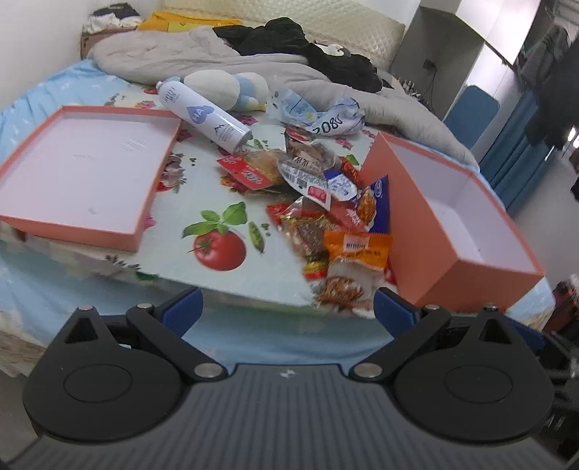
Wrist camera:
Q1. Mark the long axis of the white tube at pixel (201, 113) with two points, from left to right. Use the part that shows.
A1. (157, 82) and (245, 146)

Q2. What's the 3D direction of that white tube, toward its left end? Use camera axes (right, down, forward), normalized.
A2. x=-0.78, y=-0.61, z=-0.11

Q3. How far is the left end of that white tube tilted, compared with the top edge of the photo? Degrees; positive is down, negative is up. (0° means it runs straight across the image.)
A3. -36

